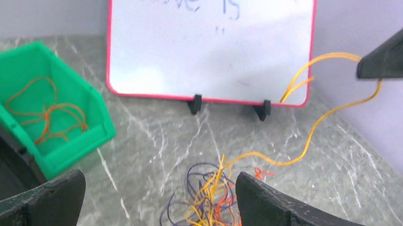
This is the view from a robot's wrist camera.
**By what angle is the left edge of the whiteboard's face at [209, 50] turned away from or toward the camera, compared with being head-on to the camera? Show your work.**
Normal (right, down, forward): [0.33, -0.05, -0.94]
Result: 22 degrees toward

